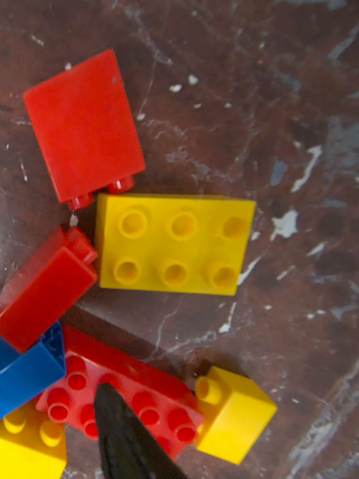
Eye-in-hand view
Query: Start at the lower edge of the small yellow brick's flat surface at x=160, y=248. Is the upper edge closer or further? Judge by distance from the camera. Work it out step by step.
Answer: Normal (right, down, forward): [0.40, 0.23, -0.89]
Result: Closer
